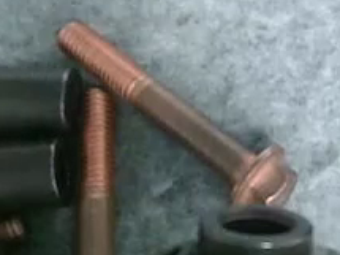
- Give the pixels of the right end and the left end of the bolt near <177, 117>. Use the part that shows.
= <286, 200> and <61, 29>
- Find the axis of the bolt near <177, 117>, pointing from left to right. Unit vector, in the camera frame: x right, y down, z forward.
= (0.73, 0.57, -0.39)
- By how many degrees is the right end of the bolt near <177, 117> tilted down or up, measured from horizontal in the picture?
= 37° down
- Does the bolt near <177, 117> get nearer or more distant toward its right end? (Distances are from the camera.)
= nearer
